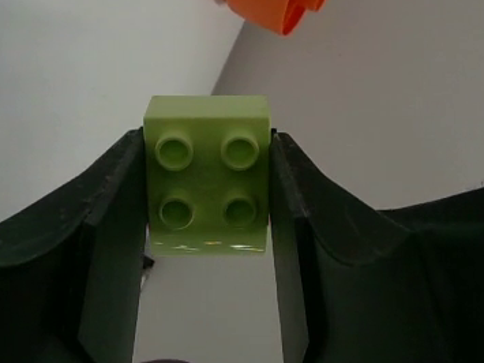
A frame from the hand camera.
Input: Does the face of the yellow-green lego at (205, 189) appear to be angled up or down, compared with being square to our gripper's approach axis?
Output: Up.
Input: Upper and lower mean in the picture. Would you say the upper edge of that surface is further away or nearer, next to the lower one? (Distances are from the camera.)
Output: Nearer.
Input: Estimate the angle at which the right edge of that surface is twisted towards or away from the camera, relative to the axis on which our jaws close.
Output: 1 degree towards.
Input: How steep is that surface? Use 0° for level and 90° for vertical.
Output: 70 degrees.
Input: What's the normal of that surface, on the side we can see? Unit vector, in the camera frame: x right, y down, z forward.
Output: [0.01, 0.47, -0.88]
